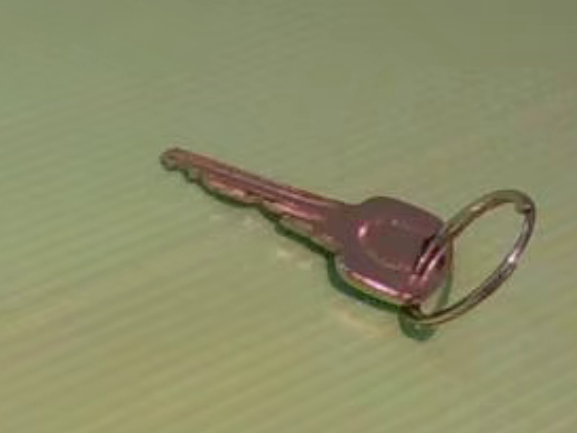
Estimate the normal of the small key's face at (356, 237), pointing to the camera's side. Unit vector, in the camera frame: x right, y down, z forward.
[0.31, -0.71, -0.63]

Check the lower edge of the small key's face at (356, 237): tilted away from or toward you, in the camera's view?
Toward me

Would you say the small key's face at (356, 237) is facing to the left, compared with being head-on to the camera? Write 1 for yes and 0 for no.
0

